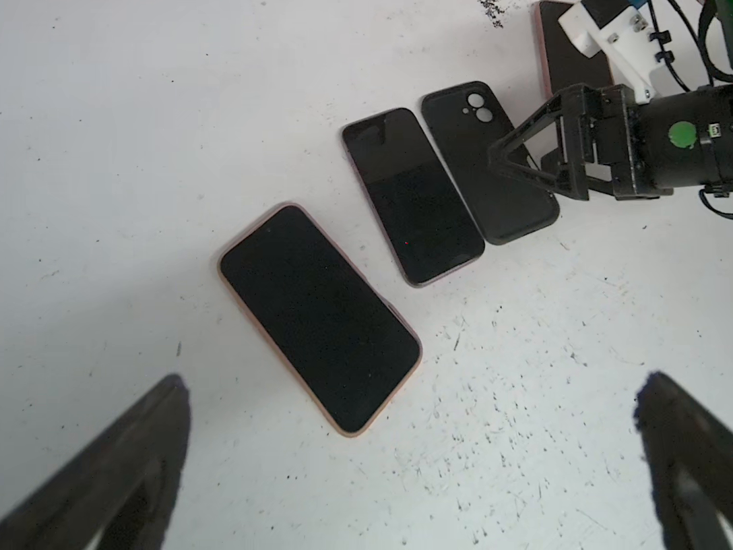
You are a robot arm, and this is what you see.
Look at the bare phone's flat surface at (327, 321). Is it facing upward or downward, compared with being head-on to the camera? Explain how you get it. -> Normal (right, down, forward): [0.06, -0.32, -0.95]
Result: Up.
